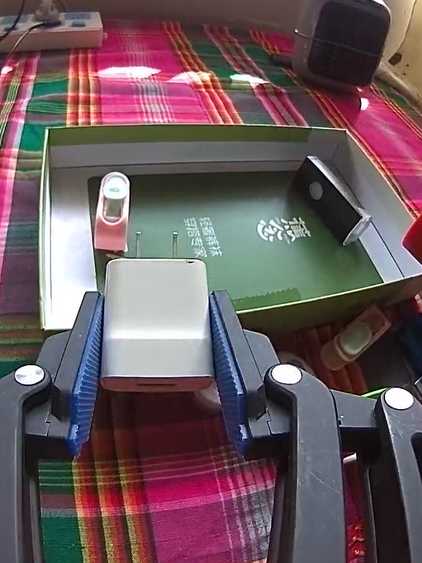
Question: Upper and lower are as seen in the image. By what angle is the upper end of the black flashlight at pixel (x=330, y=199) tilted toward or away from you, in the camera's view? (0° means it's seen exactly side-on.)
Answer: 21 degrees away from me.

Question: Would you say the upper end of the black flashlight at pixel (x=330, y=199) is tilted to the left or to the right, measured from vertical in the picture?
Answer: To the left.

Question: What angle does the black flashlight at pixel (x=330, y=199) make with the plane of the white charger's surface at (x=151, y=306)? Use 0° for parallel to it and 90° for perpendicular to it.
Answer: 5 degrees.

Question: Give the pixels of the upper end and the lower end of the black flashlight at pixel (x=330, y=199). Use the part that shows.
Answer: (x=300, y=161) and (x=358, y=238)

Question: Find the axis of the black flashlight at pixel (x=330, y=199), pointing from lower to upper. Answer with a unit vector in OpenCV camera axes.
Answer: [-0.43, -0.83, 0.35]

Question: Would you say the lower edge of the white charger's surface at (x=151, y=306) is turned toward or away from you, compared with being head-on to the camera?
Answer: Toward me.

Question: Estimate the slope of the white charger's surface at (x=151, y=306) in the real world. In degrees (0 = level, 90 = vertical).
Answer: 8 degrees.

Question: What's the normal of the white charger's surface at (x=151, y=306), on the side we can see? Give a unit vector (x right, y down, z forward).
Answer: [0.09, -0.51, -0.86]

